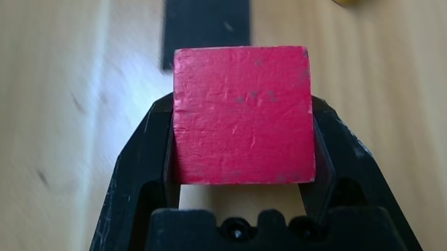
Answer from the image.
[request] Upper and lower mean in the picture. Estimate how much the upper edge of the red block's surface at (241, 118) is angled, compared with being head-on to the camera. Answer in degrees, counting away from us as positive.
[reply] 5
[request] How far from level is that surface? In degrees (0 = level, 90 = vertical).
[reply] 8°
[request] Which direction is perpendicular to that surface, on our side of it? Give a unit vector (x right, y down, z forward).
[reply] x=-0.01, y=-0.06, z=-1.00
